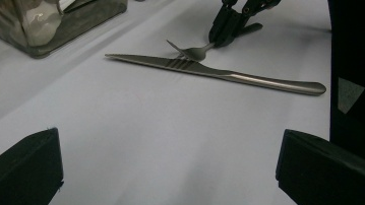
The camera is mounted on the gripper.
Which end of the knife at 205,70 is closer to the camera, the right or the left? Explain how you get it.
Ends: right 324,93; left 105,52
Axis, left to right (right, down, forward): x=0.97, y=0.19, z=0.15
Result: the left end

